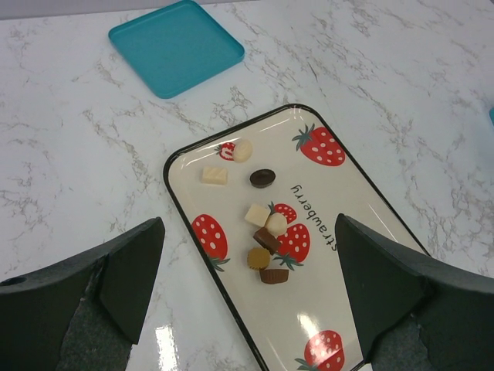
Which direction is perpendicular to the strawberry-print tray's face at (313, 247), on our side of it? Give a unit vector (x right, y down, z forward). (0.09, -0.42, -0.90)
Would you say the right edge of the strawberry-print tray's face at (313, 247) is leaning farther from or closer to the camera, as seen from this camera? farther
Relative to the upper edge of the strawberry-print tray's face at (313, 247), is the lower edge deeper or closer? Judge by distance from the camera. closer
